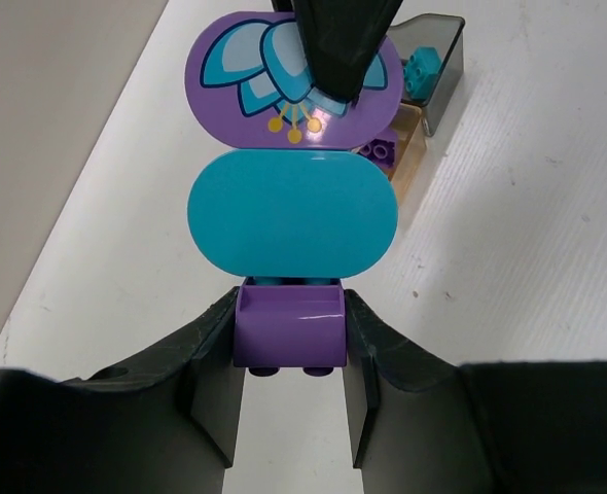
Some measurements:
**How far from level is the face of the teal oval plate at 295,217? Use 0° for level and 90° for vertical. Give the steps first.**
Normal (right, down, forward): (-0.02, 0.27, -0.96)
Up: (-0.40, -0.21, -0.89)
Result: 36°

